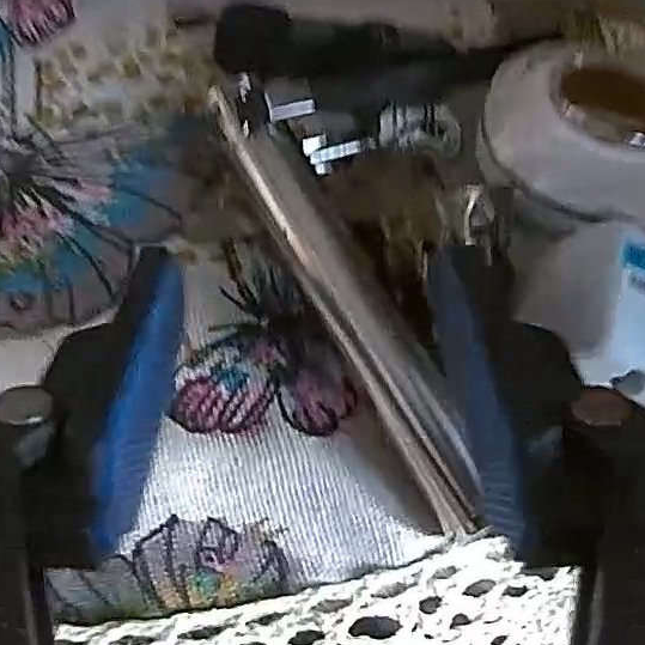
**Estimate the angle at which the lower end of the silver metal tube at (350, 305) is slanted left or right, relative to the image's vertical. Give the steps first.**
Ends: lower (484, 525); upper (220, 79)
Result: 31 deg right.

